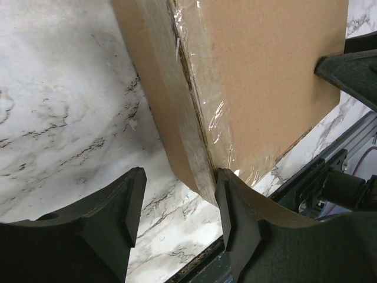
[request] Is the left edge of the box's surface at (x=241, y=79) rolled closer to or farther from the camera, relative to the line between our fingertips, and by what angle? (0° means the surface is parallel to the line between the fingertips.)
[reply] 39 deg closer
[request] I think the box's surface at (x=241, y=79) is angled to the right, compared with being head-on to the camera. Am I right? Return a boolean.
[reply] true
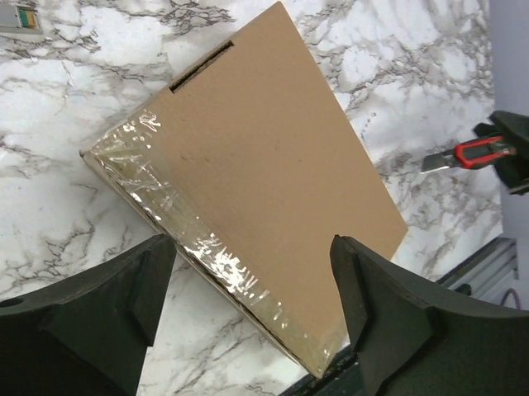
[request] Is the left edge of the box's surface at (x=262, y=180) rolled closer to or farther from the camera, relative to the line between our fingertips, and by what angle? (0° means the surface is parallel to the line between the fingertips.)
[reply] 34 deg closer
